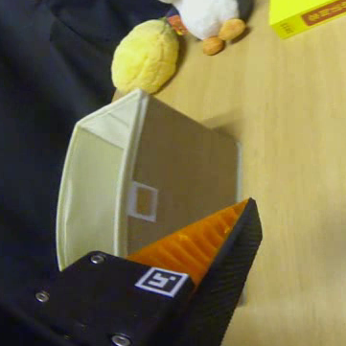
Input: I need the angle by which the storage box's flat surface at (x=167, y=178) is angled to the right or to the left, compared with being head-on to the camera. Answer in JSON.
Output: {"direction": "right", "degrees": 37}
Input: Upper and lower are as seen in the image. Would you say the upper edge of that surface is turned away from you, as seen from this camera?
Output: yes
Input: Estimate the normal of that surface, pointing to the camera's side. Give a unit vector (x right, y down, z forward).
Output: [0.61, -0.16, -0.78]
